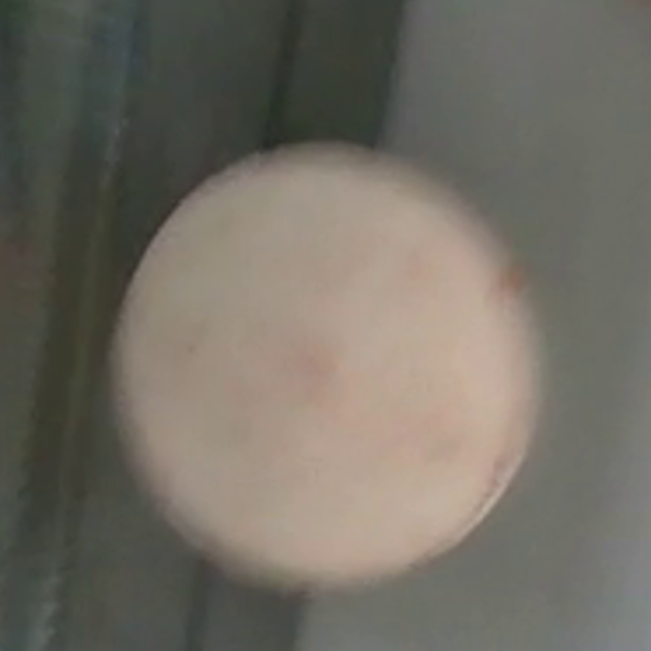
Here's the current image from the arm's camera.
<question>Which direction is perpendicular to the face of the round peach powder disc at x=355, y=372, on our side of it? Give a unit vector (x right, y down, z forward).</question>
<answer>x=-0.23, y=0.12, z=-0.97</answer>
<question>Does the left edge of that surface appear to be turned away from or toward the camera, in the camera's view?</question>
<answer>Away</answer>
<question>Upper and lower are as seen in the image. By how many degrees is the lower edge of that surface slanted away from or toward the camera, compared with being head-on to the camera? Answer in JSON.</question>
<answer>{"direction": "away", "degrees": 9}</answer>
